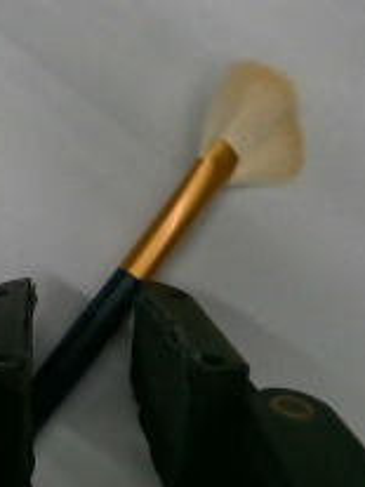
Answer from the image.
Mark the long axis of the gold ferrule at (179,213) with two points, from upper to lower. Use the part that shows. (231,146) and (131,275)
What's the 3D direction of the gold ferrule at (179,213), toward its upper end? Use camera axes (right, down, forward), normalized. x=0.54, y=-0.74, z=0.41
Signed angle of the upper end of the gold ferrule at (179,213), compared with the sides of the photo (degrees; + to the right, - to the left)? 38
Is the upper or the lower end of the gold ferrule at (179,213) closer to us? Lower
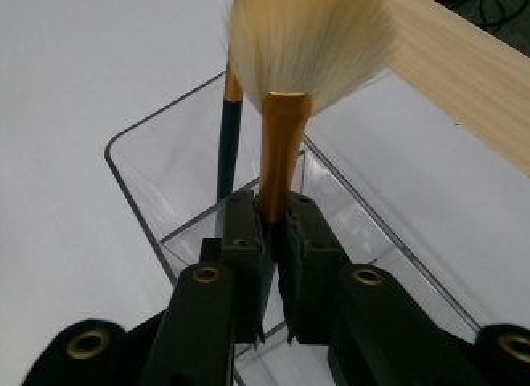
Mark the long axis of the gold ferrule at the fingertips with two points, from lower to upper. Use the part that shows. (271,221) and (286,92)
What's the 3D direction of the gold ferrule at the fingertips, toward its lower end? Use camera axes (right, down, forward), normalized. x=-0.08, y=0.80, z=0.59
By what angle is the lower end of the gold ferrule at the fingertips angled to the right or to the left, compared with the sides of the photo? 7 degrees left
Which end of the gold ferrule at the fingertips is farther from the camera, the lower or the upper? Lower
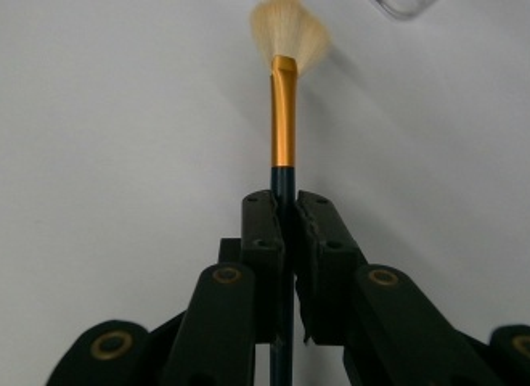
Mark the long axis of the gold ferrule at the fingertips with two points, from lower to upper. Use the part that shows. (286,166) and (283,55)
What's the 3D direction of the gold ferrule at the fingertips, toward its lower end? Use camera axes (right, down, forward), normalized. x=0.02, y=1.00, z=-0.02
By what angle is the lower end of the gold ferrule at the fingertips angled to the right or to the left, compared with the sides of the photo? 2 degrees right
